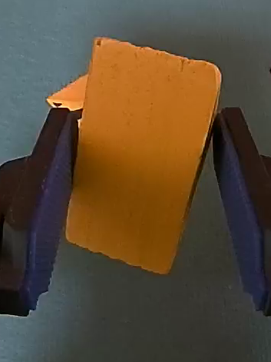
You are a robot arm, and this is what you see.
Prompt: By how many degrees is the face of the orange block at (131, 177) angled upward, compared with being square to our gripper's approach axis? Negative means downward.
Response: 8

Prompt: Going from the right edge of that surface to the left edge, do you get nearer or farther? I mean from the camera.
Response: farther

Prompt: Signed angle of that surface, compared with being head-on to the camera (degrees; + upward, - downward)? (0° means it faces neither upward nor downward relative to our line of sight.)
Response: -29

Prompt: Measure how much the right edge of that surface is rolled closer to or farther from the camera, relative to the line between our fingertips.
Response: 16 deg closer to the camera

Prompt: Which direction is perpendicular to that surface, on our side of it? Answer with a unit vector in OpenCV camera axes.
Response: x=-0.29, y=0.47, z=-0.83

